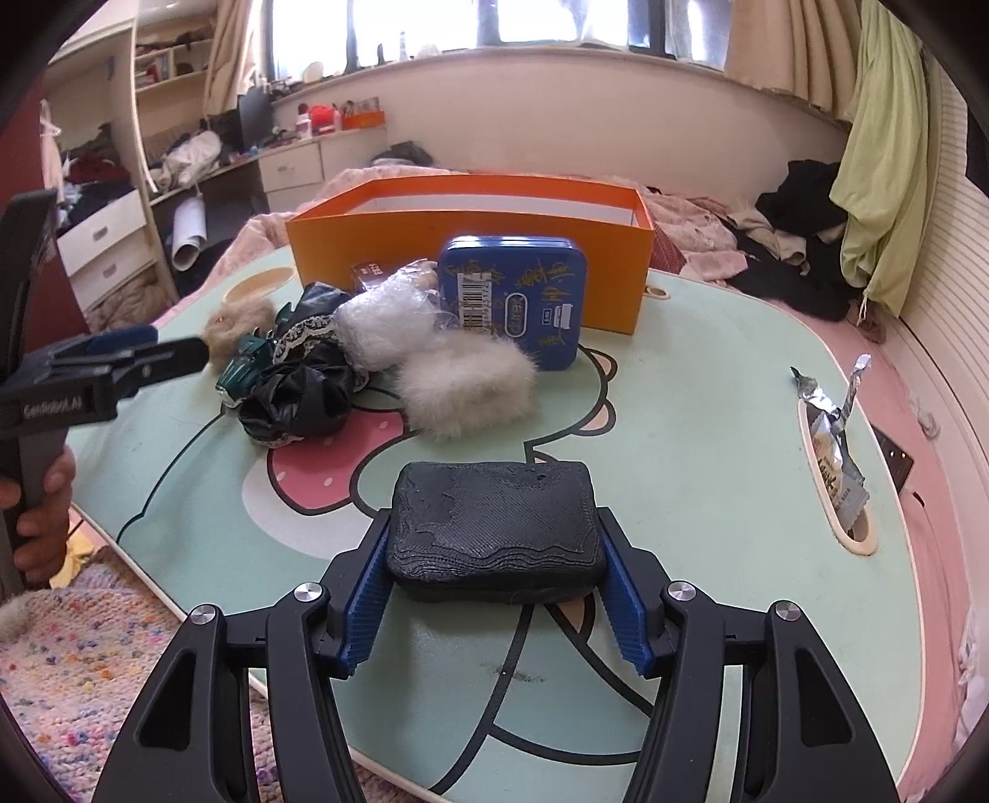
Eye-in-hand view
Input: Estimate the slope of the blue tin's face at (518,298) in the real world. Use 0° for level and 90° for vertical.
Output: 88°.
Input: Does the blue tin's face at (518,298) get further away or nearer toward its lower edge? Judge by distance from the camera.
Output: Further away.
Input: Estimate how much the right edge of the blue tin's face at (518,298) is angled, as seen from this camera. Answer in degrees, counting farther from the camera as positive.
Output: 5
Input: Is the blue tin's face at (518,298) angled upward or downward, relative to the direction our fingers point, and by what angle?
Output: Down by 29°.
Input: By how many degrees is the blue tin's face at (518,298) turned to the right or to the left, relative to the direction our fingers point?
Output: Right by 1°.
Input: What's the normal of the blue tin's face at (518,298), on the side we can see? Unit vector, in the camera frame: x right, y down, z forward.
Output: [0.02, 0.65, -0.76]
